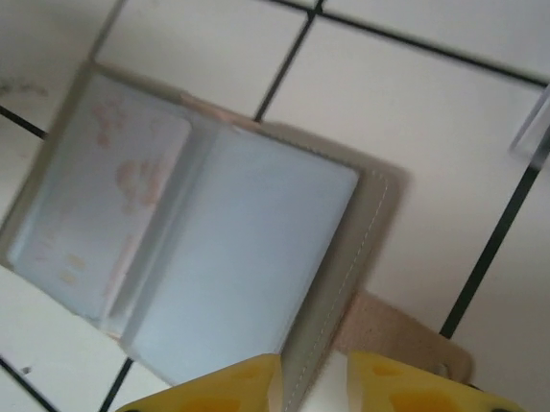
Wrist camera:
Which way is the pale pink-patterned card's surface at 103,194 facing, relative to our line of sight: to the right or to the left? Left.
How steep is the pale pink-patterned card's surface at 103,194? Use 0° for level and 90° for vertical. 2 degrees.
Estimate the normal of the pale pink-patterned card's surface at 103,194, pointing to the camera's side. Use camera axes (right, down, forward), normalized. [-0.39, -0.20, -0.90]
